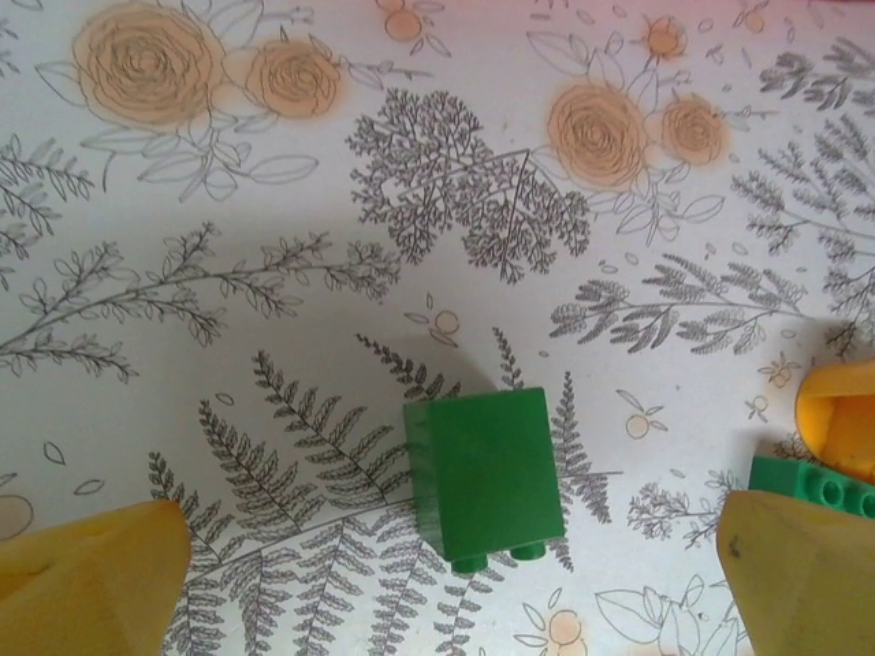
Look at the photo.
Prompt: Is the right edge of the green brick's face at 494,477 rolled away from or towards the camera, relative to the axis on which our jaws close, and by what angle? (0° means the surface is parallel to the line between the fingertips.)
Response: 15° away.

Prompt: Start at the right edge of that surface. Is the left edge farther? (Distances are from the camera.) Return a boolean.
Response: False

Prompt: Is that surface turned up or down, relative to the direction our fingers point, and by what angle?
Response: 35° up.

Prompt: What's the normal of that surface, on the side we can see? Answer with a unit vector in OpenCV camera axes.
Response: [0.23, -0.15, -0.96]

